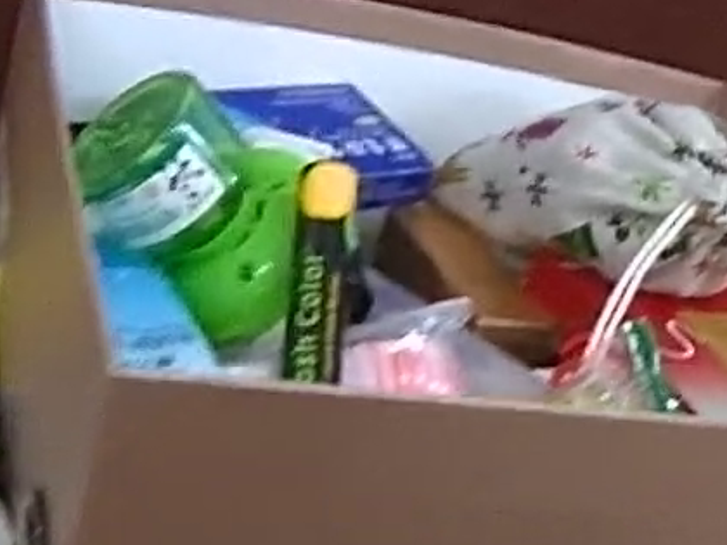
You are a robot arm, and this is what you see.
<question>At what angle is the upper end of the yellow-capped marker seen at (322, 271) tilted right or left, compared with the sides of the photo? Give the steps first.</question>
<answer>Ends: upper (332, 157); lower (312, 384)
Result: 5 deg right</answer>
